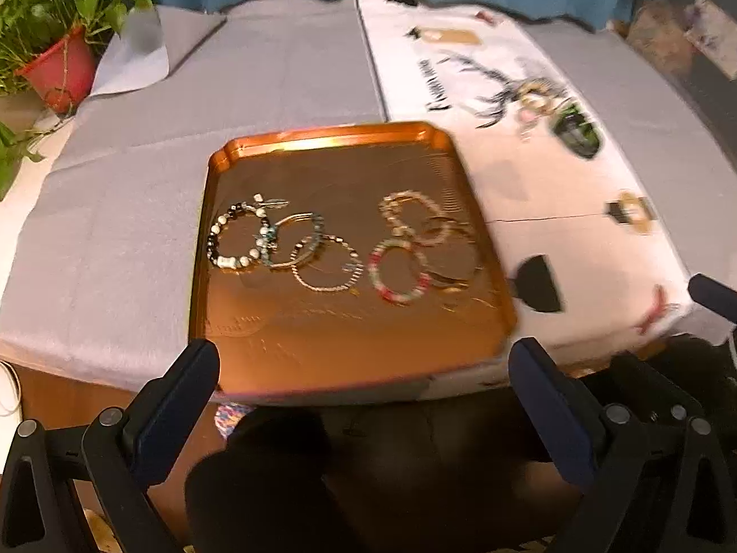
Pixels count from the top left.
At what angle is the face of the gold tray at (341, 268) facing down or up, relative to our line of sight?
up by 26 deg

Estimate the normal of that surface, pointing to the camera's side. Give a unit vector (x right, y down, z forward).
x=0.00, y=-0.42, z=-0.91

